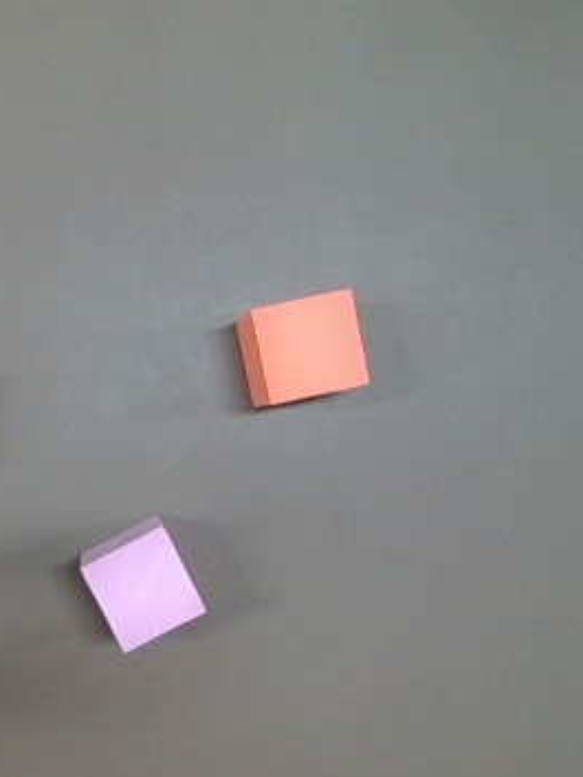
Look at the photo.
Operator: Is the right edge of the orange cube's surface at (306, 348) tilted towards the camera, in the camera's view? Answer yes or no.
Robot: No.
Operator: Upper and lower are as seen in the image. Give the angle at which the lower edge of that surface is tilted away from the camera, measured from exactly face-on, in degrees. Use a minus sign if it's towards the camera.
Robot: -5
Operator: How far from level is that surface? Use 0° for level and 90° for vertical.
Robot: 0 degrees.
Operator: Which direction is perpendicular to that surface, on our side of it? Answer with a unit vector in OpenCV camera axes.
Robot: x=0.21, y=-0.04, z=-0.98
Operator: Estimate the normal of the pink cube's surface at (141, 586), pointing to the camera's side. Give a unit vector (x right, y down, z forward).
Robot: x=0.22, y=-0.04, z=-0.97
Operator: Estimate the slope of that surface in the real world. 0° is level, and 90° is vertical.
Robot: 1 degree.
